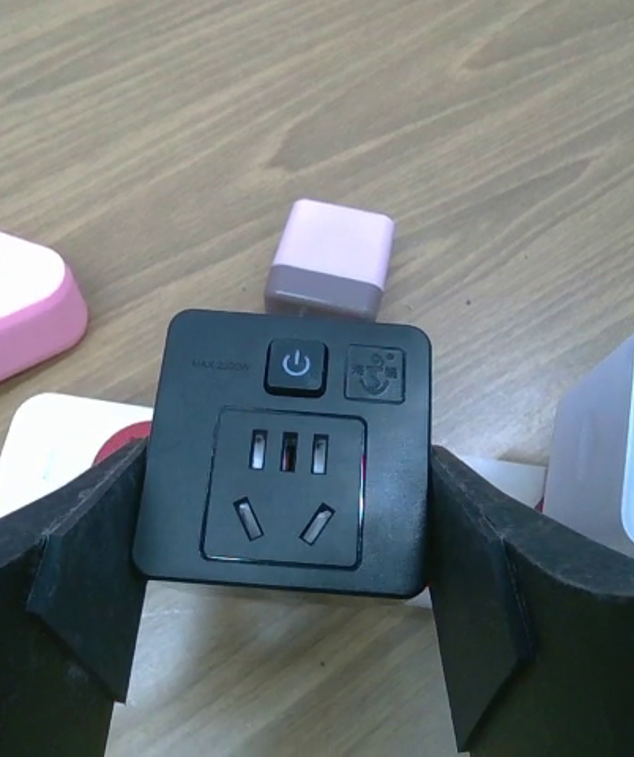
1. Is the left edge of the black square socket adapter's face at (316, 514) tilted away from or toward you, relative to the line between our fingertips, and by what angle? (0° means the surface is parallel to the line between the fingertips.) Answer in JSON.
{"direction": "toward", "degrees": 1}
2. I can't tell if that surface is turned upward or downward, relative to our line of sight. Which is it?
Up.
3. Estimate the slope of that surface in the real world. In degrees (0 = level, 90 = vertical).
0 degrees.
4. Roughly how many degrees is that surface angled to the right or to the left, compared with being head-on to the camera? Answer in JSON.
{"direction": "right", "degrees": 1}
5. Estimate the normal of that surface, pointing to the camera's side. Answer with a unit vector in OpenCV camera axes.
[0.02, -0.36, -0.93]
